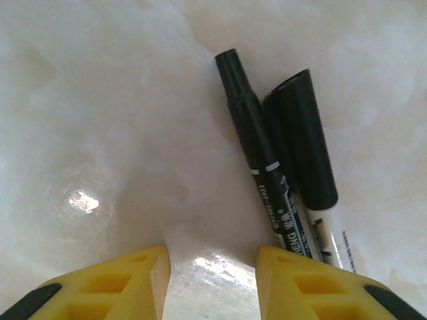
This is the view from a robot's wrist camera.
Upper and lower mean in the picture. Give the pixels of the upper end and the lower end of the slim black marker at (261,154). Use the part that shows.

(225,51) and (298,260)

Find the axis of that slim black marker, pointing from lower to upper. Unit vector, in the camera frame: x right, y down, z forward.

[-0.36, -0.91, -0.21]

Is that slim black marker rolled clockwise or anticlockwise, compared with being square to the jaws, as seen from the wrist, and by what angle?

22 degrees anticlockwise.

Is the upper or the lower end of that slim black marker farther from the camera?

The lower end.

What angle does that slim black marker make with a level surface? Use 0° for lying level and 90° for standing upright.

2 degrees.

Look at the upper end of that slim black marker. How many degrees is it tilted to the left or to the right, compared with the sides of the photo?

19 degrees to the left.

